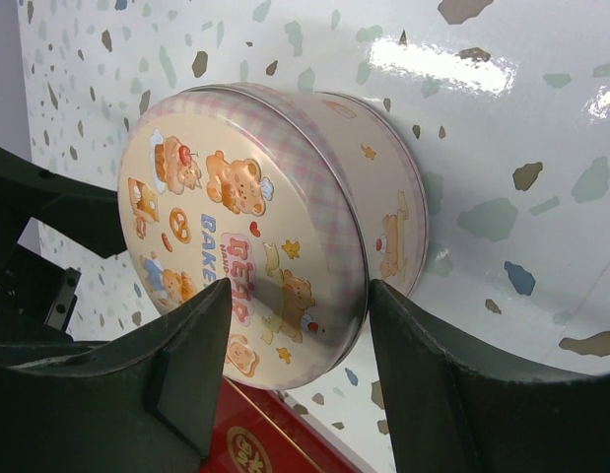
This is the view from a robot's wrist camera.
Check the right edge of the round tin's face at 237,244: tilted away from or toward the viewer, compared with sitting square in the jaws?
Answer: toward
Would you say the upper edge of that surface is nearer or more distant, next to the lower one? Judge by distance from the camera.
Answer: nearer
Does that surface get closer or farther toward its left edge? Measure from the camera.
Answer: farther
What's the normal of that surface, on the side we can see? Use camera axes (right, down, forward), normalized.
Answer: (-0.56, 0.34, -0.76)
